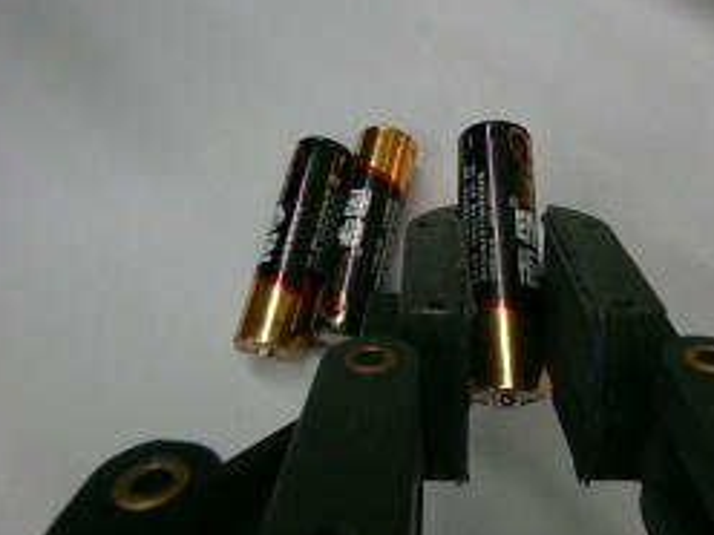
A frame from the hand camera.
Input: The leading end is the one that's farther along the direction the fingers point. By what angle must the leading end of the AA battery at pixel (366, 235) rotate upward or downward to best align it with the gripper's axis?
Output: turn it 46 degrees down
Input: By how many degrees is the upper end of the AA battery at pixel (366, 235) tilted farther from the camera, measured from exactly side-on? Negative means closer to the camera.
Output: 23
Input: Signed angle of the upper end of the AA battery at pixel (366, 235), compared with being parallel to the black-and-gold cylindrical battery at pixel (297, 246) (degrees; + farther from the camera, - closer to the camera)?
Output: 1
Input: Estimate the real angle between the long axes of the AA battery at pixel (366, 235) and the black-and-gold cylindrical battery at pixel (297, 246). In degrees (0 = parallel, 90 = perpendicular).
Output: 3 degrees
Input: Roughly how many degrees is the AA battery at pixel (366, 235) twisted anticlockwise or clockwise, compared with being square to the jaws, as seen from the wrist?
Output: 15 degrees clockwise
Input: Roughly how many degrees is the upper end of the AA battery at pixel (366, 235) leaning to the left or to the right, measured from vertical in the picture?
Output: 15 degrees right
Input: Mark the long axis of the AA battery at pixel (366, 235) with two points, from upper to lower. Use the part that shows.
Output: (396, 129) and (336, 344)
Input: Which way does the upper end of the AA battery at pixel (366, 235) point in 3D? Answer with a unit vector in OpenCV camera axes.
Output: (0.25, -0.91, 0.34)
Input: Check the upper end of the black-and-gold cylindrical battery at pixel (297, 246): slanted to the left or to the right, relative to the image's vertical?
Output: right
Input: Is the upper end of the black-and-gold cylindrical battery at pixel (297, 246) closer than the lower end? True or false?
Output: false
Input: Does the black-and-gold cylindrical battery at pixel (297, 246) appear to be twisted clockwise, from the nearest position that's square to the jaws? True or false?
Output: true
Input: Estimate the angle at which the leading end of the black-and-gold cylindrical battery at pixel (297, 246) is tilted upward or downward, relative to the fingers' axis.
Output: 48 degrees up
